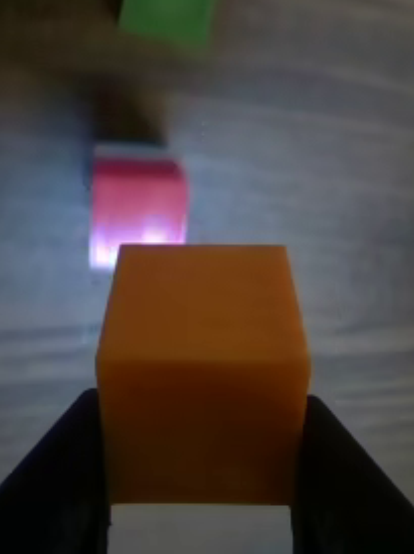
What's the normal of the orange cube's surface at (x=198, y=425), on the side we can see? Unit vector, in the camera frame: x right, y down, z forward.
[0.00, 0.46, -0.89]
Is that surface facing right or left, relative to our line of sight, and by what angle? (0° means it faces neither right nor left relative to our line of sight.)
1° left
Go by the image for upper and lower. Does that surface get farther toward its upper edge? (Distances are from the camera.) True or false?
False
